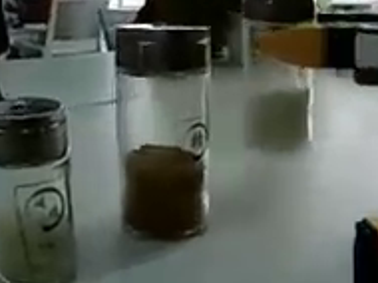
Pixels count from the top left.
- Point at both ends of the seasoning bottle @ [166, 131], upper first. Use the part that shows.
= [164, 24] and [167, 238]
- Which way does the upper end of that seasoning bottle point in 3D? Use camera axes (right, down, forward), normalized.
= (0.00, -0.95, -0.32)
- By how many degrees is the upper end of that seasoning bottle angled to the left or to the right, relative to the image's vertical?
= To the left by 1°.
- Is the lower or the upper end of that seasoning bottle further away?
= The lower end.
